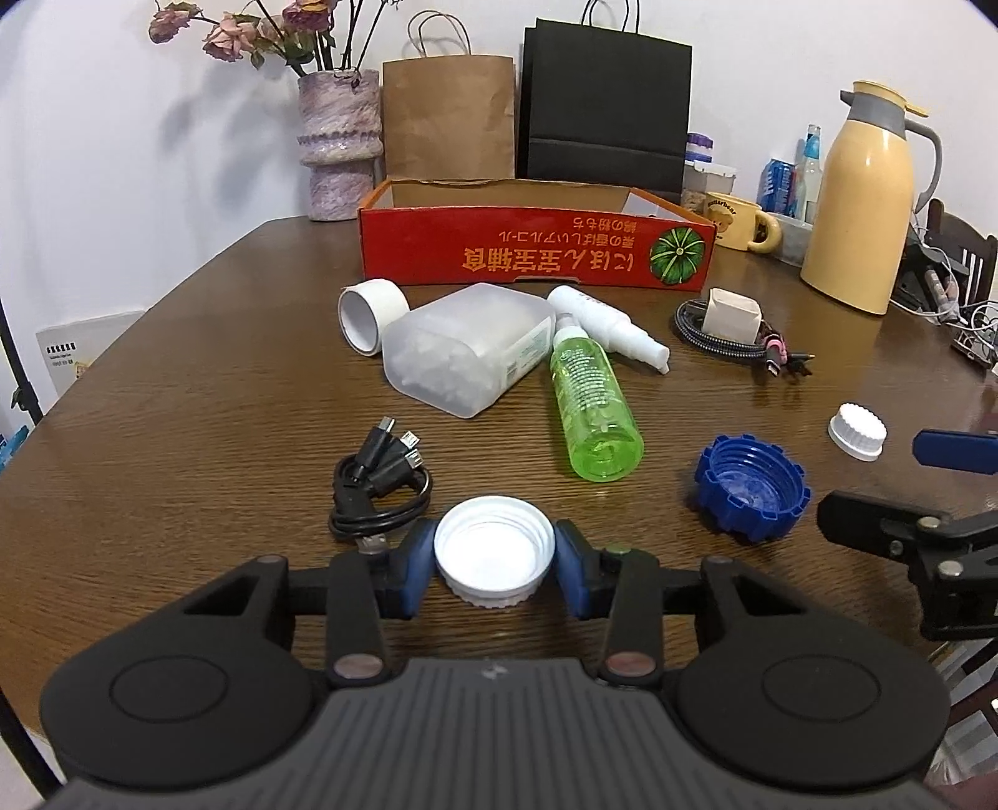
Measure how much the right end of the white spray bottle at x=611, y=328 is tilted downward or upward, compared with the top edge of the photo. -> 34 deg down
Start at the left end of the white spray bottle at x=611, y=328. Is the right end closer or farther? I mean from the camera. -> closer
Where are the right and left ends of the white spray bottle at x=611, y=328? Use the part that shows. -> x=670, y=369 and x=551, y=289
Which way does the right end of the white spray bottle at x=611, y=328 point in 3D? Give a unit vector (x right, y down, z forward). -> [0.62, 0.57, -0.54]
